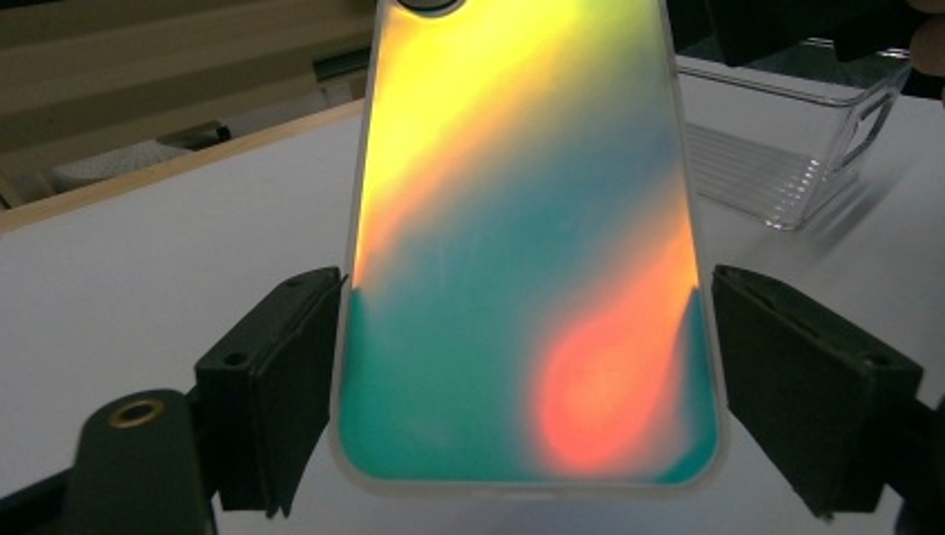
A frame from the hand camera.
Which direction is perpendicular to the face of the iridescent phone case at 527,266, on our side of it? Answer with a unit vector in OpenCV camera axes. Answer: (-0.03, -0.29, -0.96)
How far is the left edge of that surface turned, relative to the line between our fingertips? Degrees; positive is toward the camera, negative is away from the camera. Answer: -2
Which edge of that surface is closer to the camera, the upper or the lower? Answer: Lower
